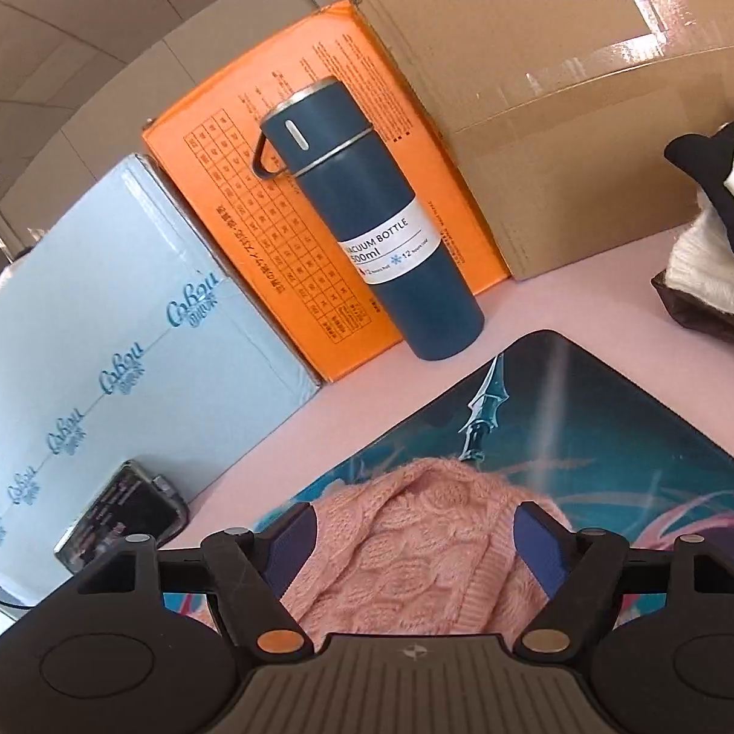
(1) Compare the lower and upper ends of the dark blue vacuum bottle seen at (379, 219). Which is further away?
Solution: Lower.
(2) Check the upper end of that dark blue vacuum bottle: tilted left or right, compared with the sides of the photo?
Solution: Left.
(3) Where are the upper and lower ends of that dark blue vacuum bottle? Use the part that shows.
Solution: (296, 92) and (459, 351)
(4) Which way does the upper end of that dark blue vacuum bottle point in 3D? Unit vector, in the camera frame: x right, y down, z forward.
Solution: x=-0.53, y=-0.71, z=-0.46
